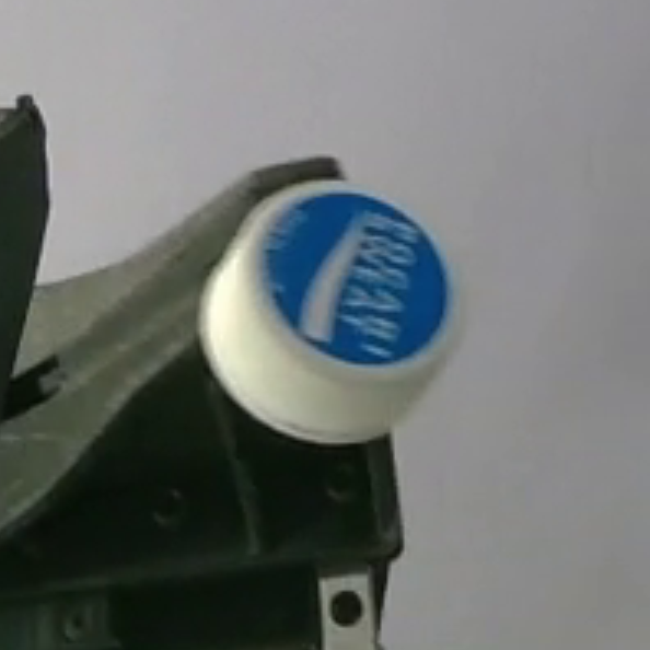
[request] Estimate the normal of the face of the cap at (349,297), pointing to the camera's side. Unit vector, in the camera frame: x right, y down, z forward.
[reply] [0.20, -0.49, -0.85]
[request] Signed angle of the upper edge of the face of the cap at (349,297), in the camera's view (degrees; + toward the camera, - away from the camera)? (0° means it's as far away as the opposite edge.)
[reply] -32
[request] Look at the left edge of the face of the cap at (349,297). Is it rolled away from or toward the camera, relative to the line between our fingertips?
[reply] toward
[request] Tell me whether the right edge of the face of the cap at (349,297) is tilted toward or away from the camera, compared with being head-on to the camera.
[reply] away
